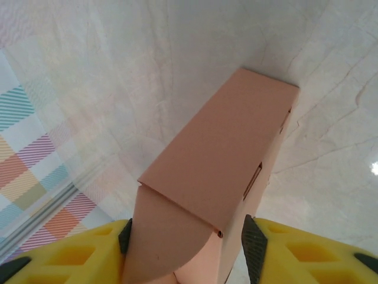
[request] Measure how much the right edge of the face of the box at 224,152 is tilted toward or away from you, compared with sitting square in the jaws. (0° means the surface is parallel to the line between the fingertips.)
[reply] 1 deg away.
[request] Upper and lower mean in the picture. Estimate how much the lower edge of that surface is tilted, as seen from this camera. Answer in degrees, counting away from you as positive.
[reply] -39
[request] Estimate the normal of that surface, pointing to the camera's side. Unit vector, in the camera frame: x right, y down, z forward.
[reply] x=0.00, y=-0.65, z=-0.76
